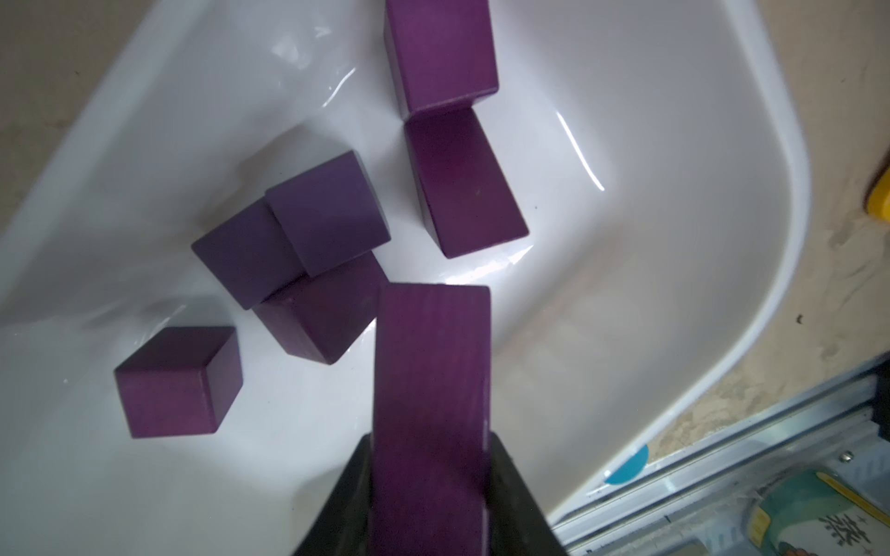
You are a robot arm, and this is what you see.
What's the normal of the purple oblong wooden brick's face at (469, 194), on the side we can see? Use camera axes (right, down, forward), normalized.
x=0.04, y=-0.27, z=-0.96

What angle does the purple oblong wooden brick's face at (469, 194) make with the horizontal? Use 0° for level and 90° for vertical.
37 deg.

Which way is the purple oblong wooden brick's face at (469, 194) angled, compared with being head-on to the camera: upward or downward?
Up.

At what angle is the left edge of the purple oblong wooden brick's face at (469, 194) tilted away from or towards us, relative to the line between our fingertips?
0 deg.

